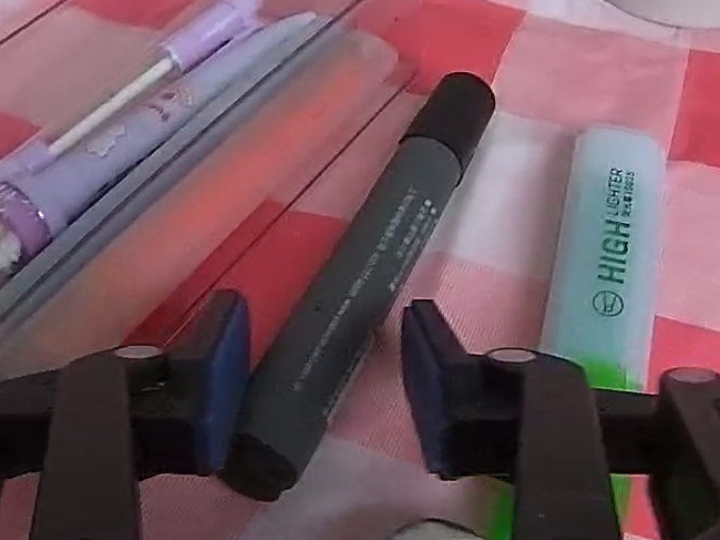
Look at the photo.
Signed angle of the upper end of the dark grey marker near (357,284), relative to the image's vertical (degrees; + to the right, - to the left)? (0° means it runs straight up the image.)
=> 29
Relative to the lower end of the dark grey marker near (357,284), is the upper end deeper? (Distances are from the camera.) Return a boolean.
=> true
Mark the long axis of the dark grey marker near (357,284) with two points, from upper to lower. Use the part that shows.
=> (472,74) and (237,491)
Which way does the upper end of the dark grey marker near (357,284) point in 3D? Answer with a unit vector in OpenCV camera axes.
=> [0.40, -0.71, 0.58]
